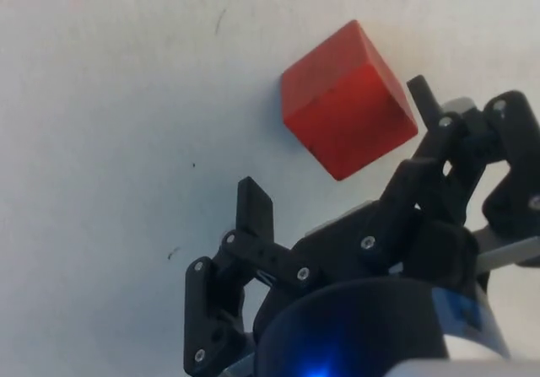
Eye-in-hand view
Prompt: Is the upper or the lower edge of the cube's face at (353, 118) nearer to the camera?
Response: the upper edge

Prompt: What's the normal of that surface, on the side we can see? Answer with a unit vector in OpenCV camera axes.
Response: x=0.00, y=0.67, z=-0.74

